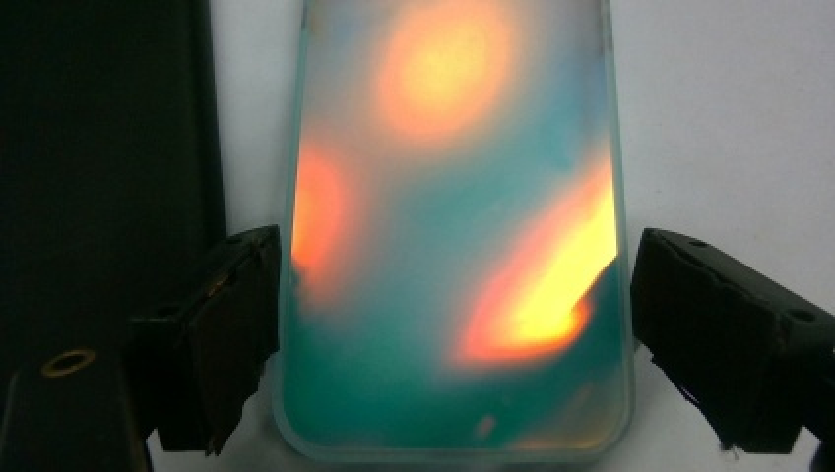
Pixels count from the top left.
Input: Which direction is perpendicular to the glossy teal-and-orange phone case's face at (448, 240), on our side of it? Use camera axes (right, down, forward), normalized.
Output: [-0.02, -0.18, -0.98]
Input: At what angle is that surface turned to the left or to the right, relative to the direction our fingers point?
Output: 1° left
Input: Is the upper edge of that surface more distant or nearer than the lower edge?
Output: more distant
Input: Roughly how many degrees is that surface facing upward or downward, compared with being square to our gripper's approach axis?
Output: 28° up
